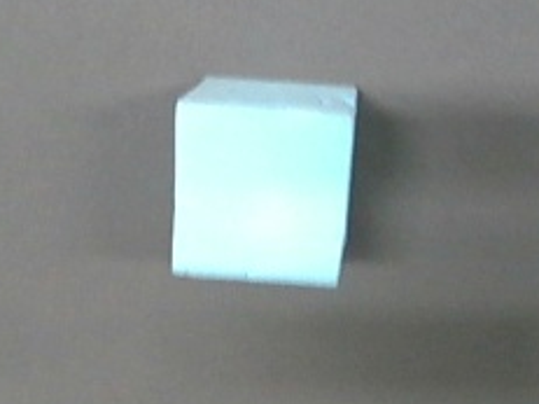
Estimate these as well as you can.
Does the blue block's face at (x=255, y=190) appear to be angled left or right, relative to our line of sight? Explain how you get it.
Normal (right, down, forward): [-0.14, 0.23, -0.96]
Result: Left.

